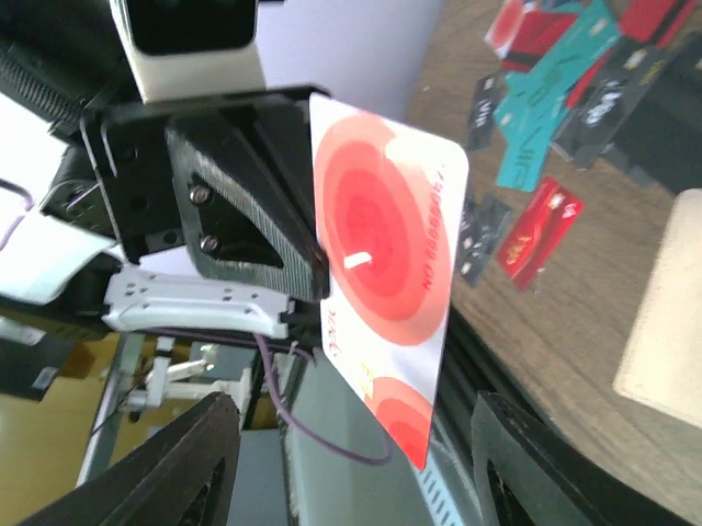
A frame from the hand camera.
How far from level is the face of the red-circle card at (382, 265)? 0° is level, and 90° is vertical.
29 degrees
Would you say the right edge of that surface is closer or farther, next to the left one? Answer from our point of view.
closer
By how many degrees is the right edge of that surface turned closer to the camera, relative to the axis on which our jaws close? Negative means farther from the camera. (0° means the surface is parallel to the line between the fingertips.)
57
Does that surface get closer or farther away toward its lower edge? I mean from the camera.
farther away
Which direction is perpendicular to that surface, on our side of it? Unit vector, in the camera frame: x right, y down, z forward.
x=-0.84, y=0.28, z=-0.46
